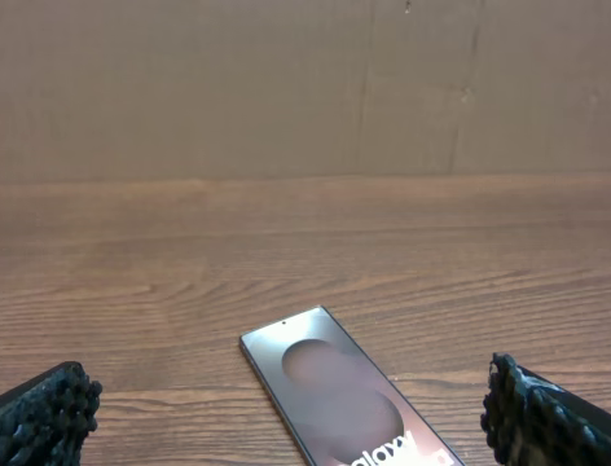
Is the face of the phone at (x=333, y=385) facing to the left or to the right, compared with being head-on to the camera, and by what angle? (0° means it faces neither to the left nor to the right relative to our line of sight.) 3 deg to the right
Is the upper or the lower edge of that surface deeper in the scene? the upper edge
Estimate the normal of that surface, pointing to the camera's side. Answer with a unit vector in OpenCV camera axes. x=-0.01, y=-0.83, z=-0.55
